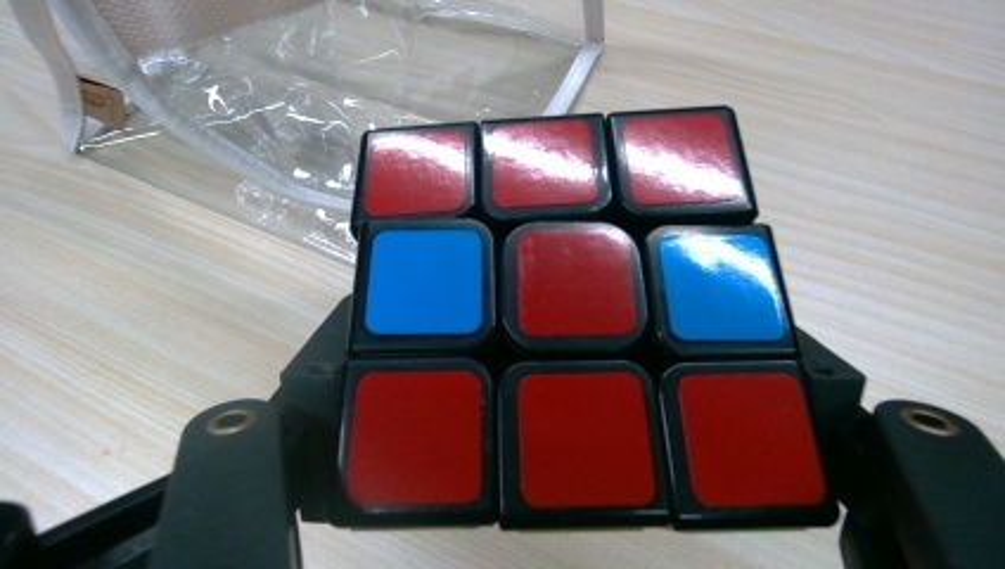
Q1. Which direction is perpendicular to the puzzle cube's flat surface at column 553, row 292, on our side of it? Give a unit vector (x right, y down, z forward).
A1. x=-0.04, y=-0.44, z=-0.90

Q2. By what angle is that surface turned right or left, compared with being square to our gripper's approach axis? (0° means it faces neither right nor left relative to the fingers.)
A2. 4° left

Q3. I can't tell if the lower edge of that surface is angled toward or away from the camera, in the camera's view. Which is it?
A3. toward

